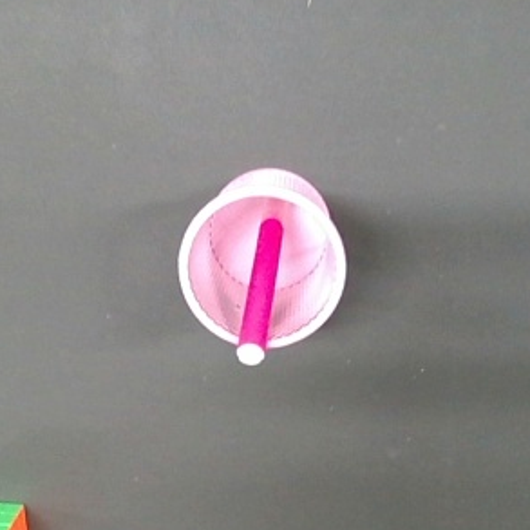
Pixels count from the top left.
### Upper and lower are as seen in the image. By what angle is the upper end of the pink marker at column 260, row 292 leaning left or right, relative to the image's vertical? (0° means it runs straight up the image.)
9 deg right.

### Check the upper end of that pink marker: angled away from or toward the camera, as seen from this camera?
Away from the camera.

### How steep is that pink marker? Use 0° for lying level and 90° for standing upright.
58 deg.

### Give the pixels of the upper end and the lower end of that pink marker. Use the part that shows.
column 272, row 219 and column 249, row 364

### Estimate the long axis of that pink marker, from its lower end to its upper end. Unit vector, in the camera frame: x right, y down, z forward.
[0.12, -0.71, 0.69]

